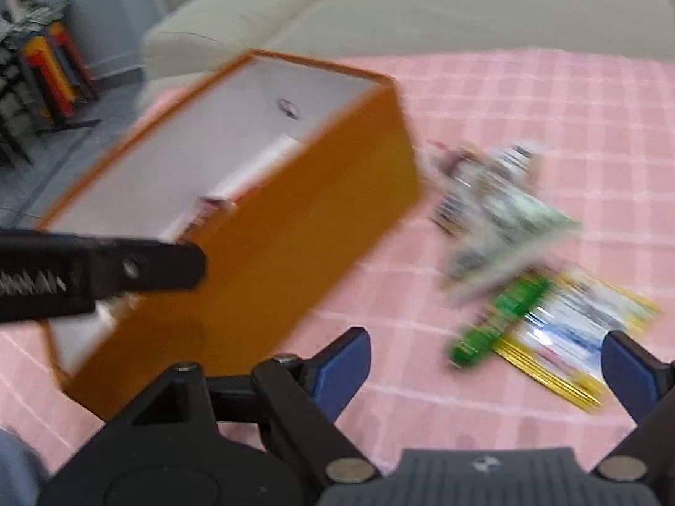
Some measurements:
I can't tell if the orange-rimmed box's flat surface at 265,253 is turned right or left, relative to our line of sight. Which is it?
right
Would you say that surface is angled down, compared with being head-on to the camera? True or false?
true
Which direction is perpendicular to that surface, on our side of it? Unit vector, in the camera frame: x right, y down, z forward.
[0.63, 0.38, -0.68]
